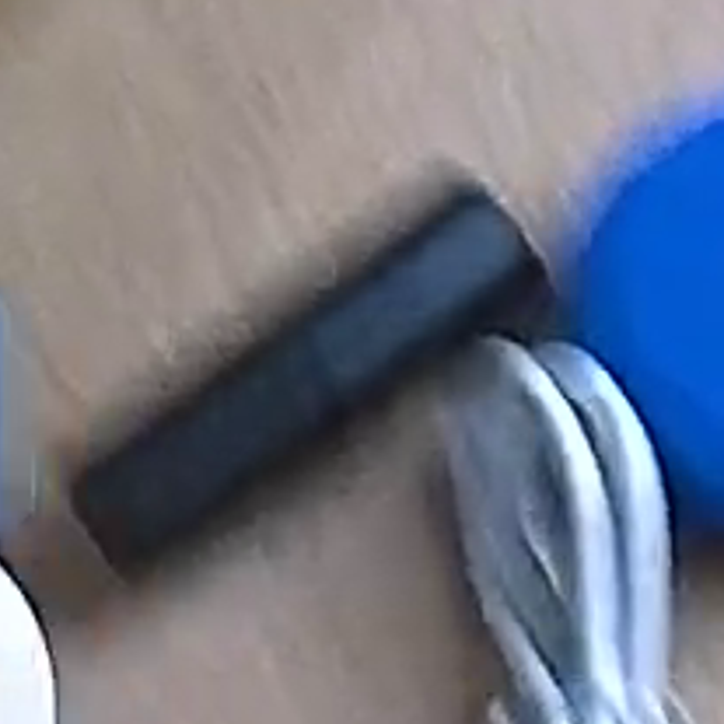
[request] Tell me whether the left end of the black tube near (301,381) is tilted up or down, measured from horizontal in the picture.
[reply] Down
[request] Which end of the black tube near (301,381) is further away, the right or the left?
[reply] Right
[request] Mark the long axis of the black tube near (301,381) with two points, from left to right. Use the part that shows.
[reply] (85,544) and (516,215)
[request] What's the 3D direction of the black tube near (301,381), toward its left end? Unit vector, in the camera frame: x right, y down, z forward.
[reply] (-0.75, 0.57, -0.33)
